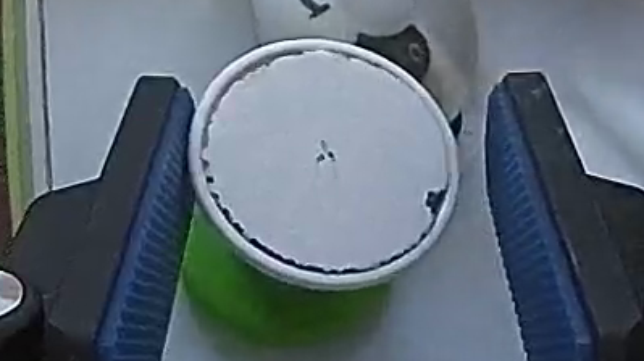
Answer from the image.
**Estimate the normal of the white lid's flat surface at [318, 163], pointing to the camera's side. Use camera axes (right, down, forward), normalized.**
(0.16, -0.36, -0.92)

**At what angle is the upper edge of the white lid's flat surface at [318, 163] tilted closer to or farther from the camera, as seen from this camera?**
Farther by 22°.

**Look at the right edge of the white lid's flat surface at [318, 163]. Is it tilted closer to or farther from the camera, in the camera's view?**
Farther.

